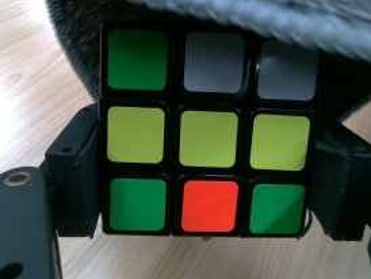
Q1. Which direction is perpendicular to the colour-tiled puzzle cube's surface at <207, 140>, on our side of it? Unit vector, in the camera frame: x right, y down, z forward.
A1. (0.03, 0.21, -0.98)

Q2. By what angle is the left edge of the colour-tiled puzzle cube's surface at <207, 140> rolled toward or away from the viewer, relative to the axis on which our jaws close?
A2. away from the viewer by 2°

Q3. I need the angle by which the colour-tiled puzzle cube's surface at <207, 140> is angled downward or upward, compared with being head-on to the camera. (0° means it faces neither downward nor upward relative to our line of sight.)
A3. downward by 12°

